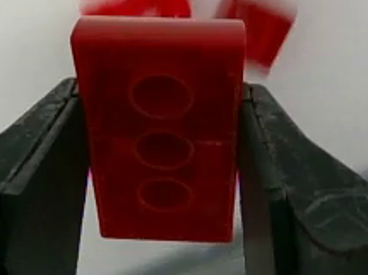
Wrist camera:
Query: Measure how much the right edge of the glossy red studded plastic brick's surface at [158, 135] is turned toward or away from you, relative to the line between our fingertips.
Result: 2° toward
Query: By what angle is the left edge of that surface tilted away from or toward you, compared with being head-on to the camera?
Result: 6° away
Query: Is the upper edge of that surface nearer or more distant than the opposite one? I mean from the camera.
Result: Nearer
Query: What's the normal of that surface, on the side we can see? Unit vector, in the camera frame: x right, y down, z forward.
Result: x=-0.05, y=0.70, z=-0.71
